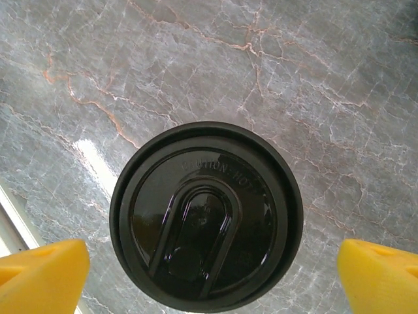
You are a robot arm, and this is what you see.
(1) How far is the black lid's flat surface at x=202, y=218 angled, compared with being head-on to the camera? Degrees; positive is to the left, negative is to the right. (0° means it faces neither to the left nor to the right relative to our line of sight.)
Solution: 5
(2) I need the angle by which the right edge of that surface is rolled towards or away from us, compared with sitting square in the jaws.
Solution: 3 degrees towards
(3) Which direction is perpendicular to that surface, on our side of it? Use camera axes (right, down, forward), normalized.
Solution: (-0.07, -0.07, -1.00)
